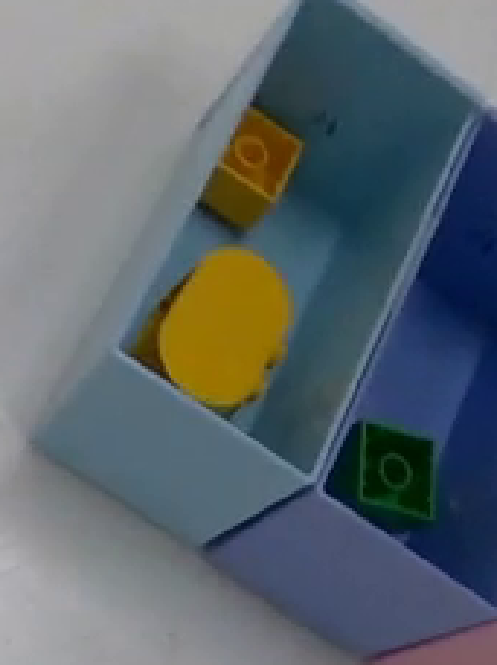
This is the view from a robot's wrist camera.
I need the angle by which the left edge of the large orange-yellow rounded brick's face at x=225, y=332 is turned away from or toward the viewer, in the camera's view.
Toward by 32°.
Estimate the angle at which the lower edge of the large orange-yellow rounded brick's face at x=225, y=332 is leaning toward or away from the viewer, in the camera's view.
Toward by 29°.
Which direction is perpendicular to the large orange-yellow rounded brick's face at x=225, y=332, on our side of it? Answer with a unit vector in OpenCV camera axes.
(0.50, -0.42, -0.76)
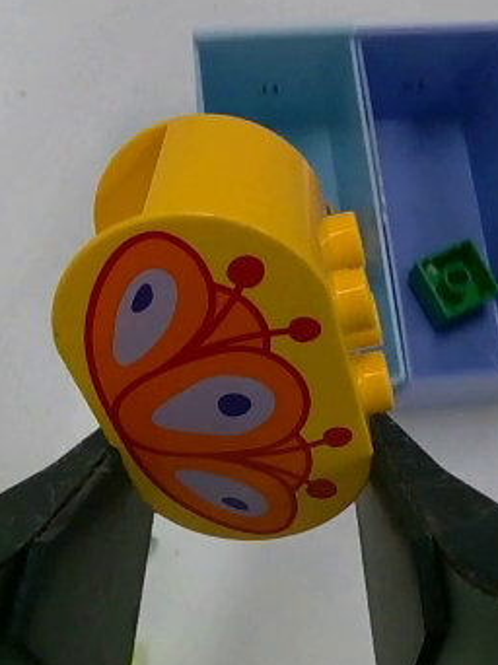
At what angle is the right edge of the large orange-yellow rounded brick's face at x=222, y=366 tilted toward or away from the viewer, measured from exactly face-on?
Toward by 7°.
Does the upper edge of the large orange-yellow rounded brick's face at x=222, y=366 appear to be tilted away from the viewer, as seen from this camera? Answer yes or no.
No.
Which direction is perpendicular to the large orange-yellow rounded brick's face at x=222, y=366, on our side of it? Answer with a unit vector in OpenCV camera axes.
(-0.08, 0.57, -0.82)
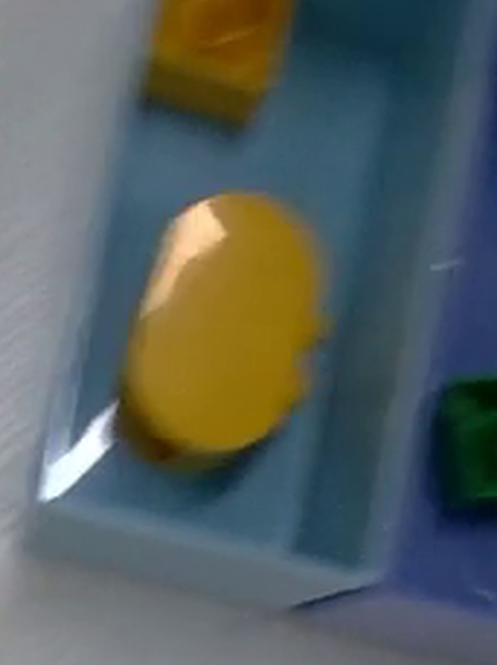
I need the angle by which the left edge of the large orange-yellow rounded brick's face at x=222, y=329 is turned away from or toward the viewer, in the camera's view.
Toward by 14°.
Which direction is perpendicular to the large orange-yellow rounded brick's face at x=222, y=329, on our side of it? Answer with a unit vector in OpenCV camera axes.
(0.25, -0.31, -0.92)
